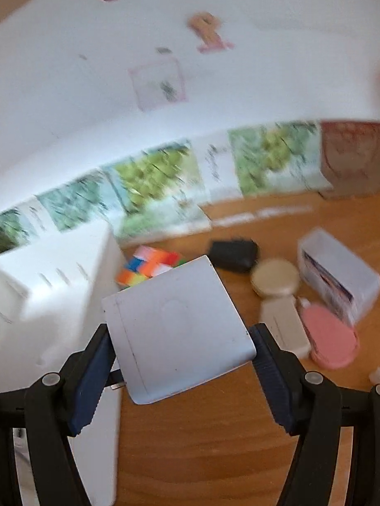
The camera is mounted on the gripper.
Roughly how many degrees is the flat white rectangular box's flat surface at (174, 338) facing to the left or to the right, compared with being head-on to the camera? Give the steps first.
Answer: Normal (right, down, forward): x=-0.10, y=-0.57, z=-0.81
Result: 9° left
